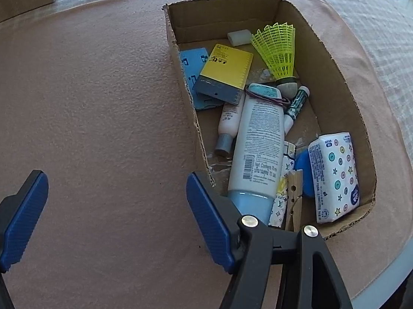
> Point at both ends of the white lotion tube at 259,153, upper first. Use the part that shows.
264,83 and 245,221
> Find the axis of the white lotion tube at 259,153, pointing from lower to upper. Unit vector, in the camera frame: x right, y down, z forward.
x=0.22, y=-0.90, z=0.37
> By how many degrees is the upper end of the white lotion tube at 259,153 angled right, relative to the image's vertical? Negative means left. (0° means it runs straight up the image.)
8
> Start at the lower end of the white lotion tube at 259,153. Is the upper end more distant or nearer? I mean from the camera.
More distant
